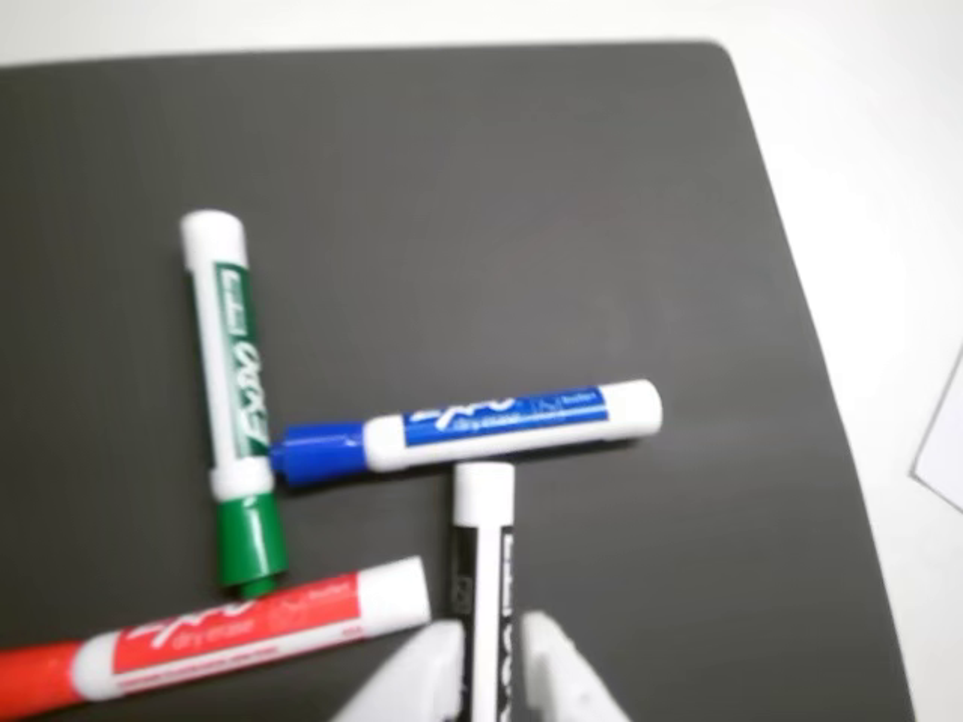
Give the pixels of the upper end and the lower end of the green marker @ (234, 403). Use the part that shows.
(213, 211) and (255, 597)
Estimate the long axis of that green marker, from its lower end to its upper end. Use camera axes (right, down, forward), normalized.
x=-0.19, y=-0.96, z=0.20
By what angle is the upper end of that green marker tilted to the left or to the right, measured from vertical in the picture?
6 deg left
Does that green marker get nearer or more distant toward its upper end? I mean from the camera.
more distant
